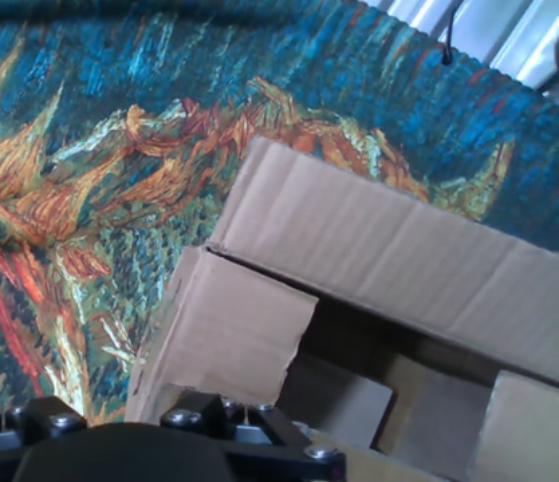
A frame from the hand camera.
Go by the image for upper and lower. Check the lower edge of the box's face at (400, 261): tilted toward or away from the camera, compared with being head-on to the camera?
away
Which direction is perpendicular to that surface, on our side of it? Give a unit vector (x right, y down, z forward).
x=0.05, y=0.37, z=-0.93
